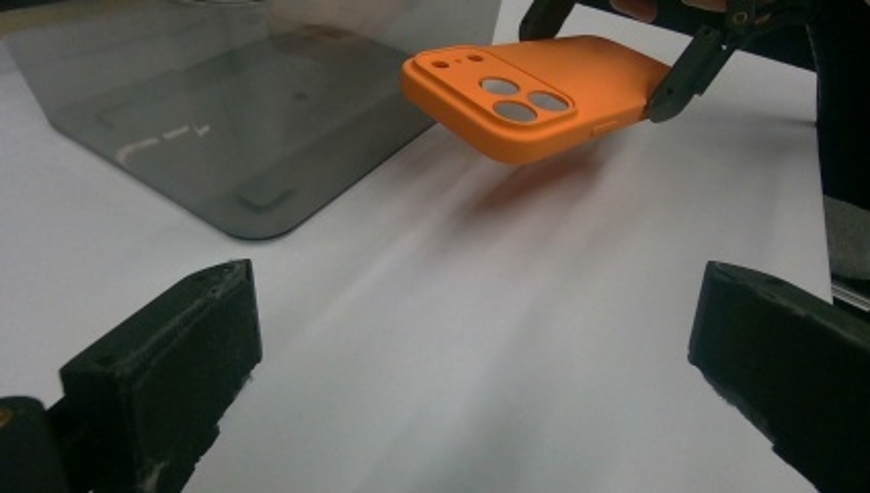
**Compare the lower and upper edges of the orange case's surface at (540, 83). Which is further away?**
The upper edge

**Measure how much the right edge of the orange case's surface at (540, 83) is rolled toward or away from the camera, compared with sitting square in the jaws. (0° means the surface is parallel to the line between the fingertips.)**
10 deg away from the camera

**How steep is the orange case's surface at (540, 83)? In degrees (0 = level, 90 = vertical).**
3 deg

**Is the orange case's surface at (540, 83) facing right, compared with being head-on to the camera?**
Yes

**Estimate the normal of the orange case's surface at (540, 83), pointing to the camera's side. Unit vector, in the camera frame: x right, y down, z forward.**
[0.18, -0.69, -0.70]

